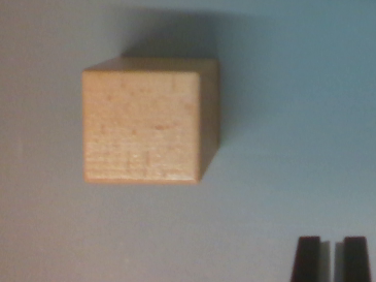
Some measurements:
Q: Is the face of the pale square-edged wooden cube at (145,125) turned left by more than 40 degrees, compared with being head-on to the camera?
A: No.
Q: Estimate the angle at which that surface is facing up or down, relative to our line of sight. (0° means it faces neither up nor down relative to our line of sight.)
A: 12 degrees down.
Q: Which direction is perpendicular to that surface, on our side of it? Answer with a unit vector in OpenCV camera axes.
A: (-0.20, 0.22, -0.95)
